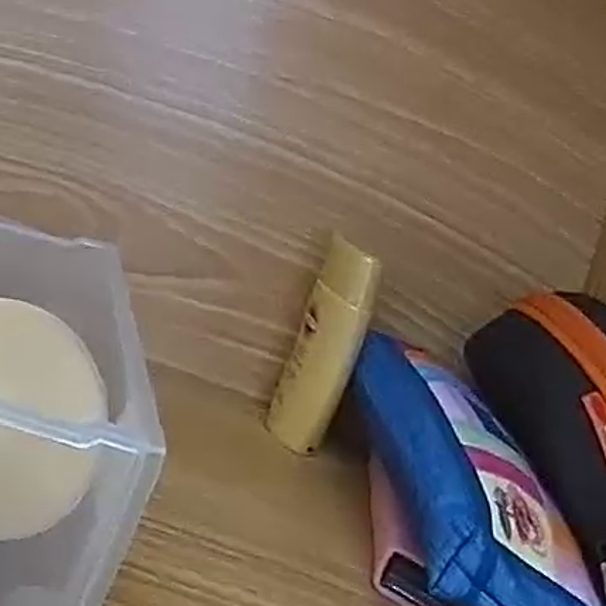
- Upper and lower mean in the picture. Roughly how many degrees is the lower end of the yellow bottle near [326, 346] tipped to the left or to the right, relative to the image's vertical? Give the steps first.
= Ends: lower [287, 445]; upper [360, 246]
Result: left by 20 deg
